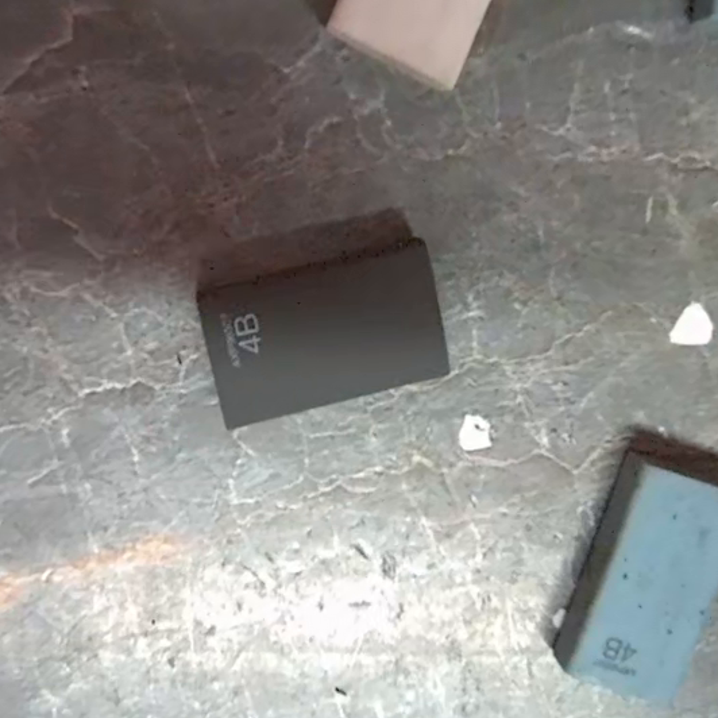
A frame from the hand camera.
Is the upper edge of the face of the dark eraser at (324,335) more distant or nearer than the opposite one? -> nearer
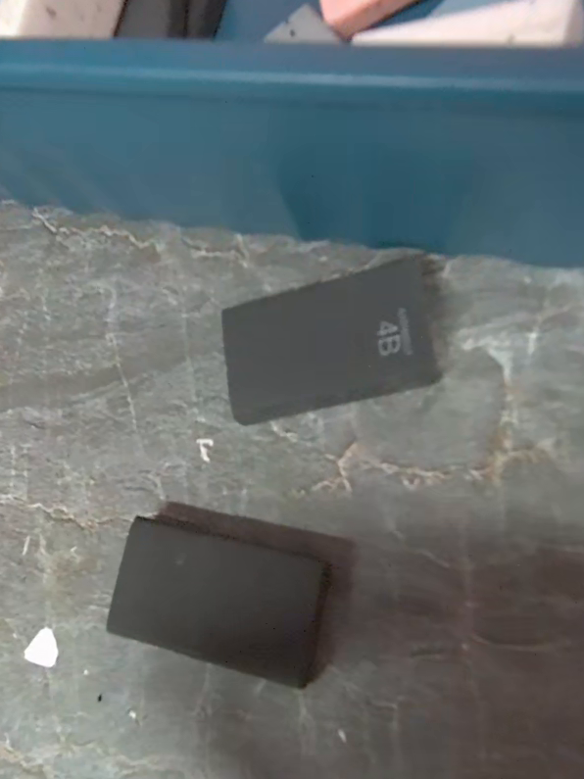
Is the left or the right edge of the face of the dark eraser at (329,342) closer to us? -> the right edge
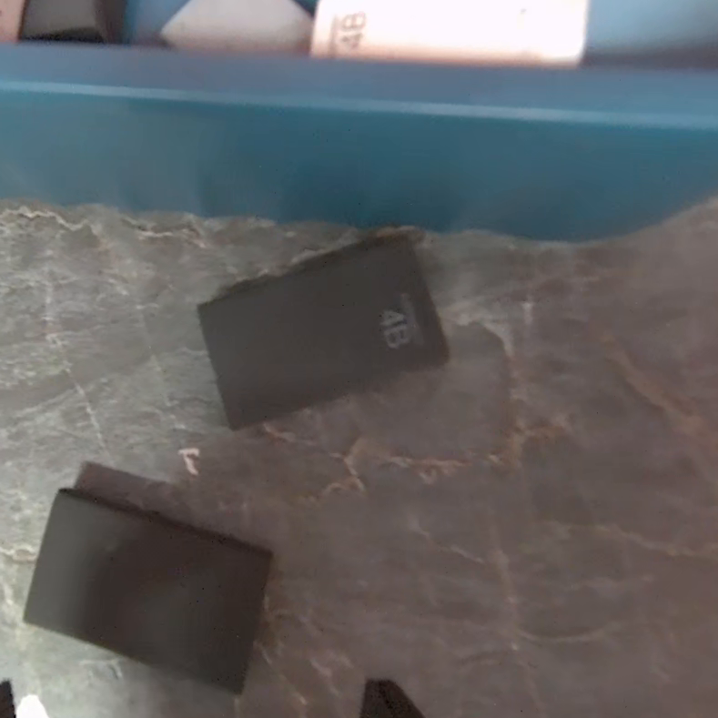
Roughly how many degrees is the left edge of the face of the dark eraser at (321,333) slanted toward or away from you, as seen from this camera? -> 5° toward me
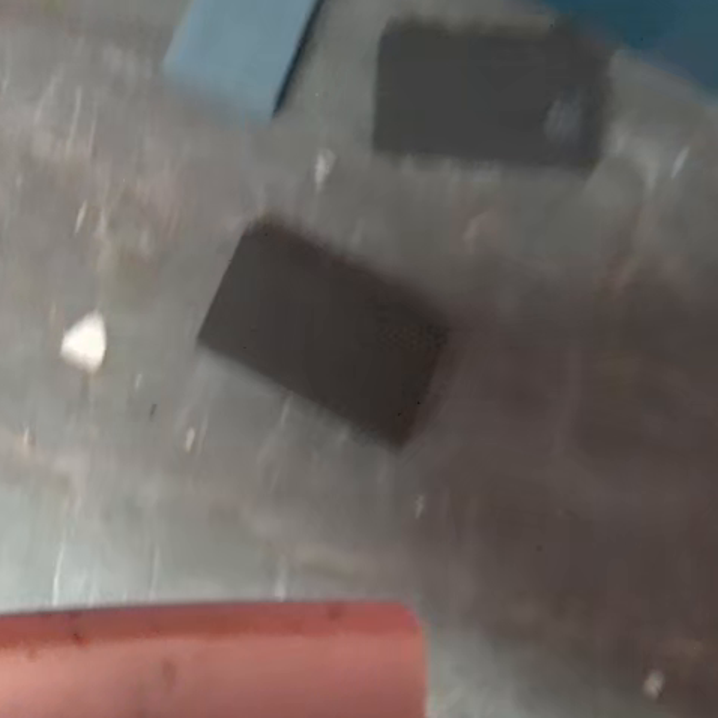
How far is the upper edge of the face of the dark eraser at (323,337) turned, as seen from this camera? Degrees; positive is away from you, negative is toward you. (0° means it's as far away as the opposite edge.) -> 4
